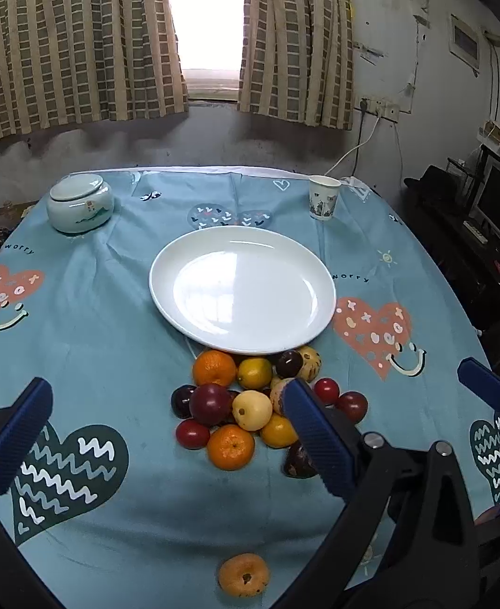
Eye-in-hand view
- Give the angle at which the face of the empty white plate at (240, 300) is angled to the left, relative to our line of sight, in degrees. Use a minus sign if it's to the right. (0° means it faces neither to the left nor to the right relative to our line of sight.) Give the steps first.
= Normal (right, down, forward): [0.16, -0.66, -0.73]
Result: -11
